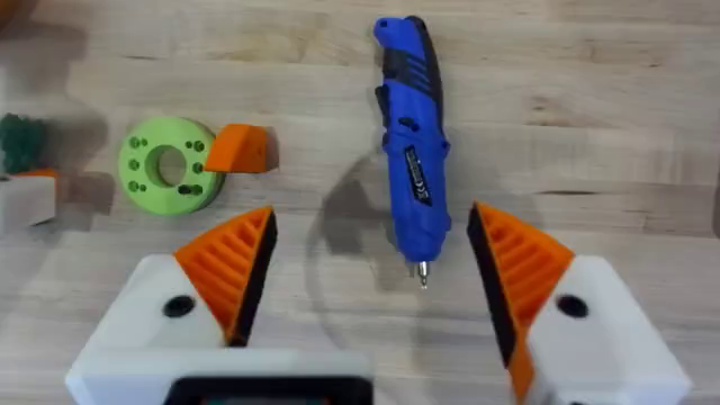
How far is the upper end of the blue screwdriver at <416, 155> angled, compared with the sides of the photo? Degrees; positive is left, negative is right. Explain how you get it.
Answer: Ends: upper <408, 15>; lower <423, 288>
Result: 3
